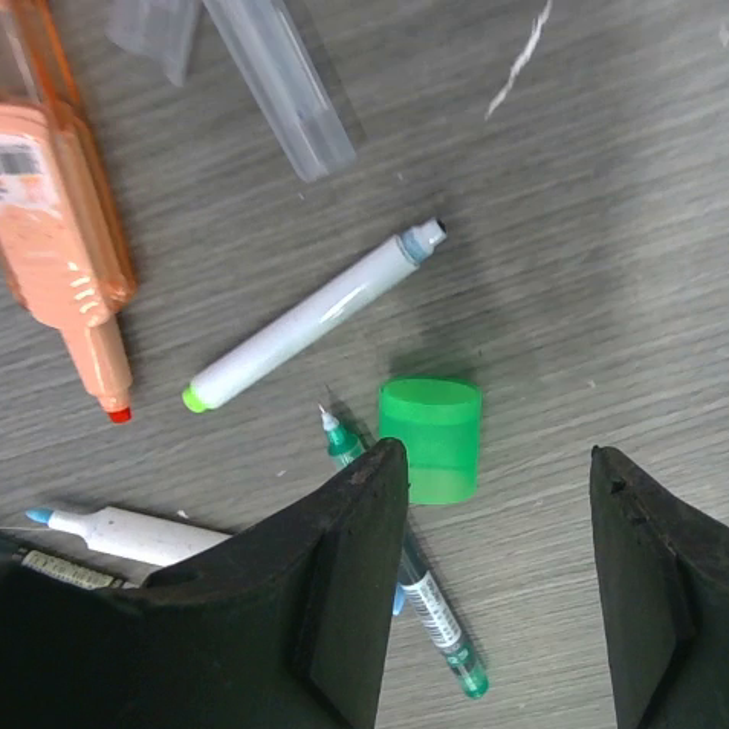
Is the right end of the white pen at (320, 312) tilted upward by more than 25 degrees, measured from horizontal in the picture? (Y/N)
Y
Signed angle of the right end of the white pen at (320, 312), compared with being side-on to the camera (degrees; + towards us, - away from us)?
27
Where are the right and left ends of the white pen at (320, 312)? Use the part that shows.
(444, 227) and (186, 405)
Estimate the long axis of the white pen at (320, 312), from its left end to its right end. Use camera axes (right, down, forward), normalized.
[0.75, -0.50, -0.43]
